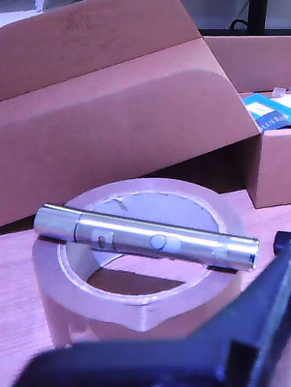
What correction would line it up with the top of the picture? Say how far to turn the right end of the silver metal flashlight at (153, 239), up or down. Turn it up by 10°.
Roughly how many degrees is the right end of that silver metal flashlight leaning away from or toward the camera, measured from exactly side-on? Toward by 15°.
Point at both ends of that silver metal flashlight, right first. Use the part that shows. (257, 257) and (34, 219)
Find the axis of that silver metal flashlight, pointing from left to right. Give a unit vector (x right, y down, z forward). [0.94, 0.18, -0.29]
